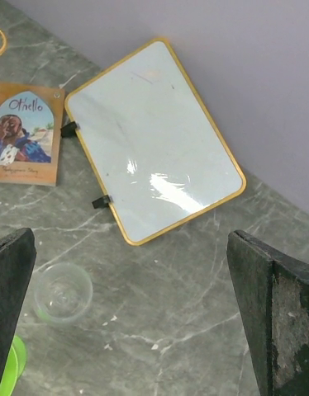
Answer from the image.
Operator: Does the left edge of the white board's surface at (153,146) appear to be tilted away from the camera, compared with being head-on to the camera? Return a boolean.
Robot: true
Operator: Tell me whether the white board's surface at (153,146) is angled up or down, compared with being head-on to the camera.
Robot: up
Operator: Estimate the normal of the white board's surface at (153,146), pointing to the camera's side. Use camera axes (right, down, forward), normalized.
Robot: x=-0.26, y=-0.08, z=-0.96
